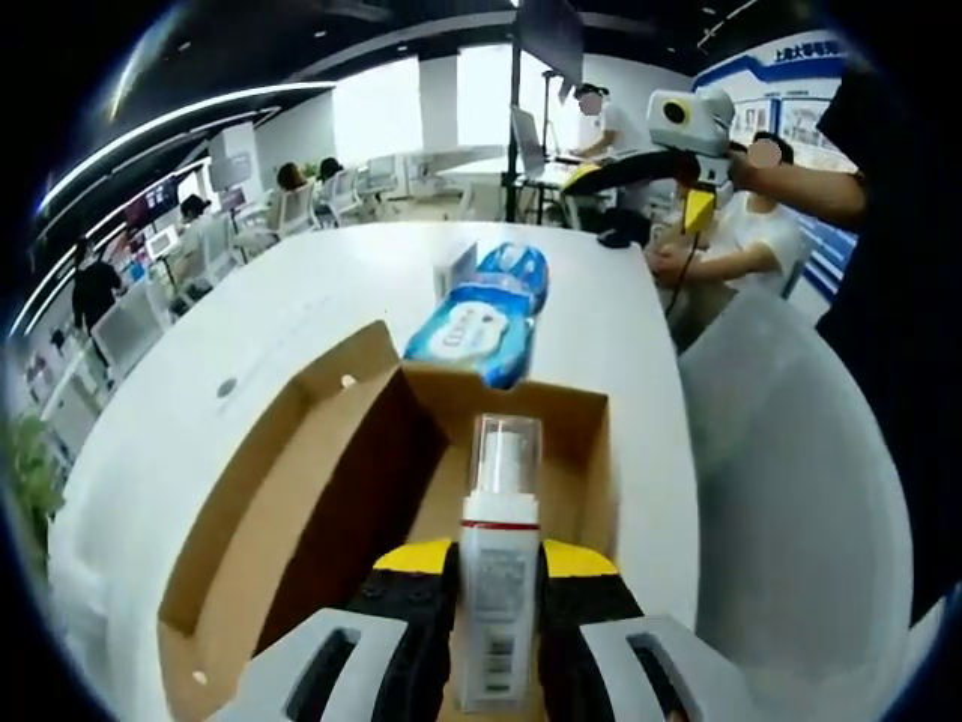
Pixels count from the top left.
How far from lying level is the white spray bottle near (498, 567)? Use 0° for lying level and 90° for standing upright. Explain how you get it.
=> Ends: upper (512, 415); lower (483, 713)
Axis, lower to upper (right, down, forward): [0.11, -0.86, 0.50]
Up: [-0.04, -0.76, -0.65]
Result: 19°
